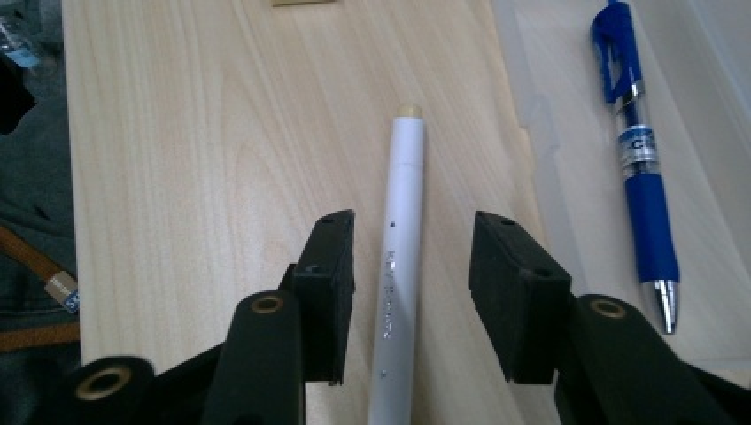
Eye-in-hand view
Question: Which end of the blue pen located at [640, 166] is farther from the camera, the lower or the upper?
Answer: upper

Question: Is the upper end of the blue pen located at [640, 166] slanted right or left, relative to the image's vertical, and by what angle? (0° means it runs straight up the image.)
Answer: left by 10 deg

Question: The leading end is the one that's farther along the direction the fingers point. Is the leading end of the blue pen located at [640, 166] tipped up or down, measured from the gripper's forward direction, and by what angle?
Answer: up by 49 deg

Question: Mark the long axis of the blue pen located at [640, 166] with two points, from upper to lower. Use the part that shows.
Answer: [609, 0] and [670, 333]

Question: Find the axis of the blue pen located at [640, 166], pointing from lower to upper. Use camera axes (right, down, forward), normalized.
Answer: x=0.11, y=-0.91, z=0.39

